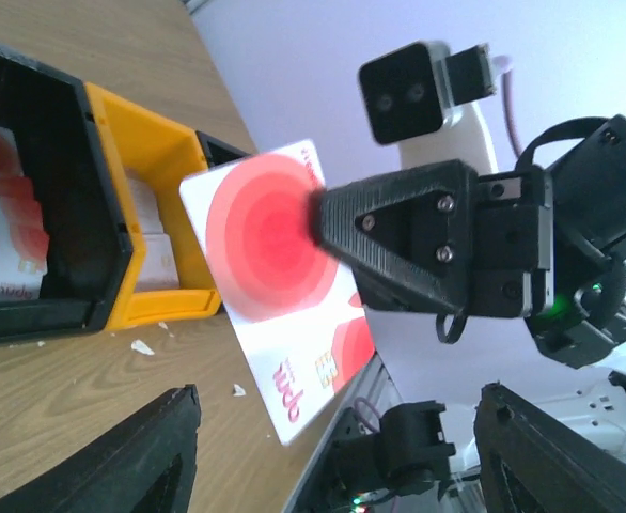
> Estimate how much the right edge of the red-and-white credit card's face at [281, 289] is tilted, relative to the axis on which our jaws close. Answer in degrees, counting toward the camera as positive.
-49
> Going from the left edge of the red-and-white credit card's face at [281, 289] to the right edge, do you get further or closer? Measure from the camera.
further
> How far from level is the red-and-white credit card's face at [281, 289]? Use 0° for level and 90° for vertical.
30°
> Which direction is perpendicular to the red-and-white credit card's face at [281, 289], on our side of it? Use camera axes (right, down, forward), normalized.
[0.71, -0.02, -0.70]
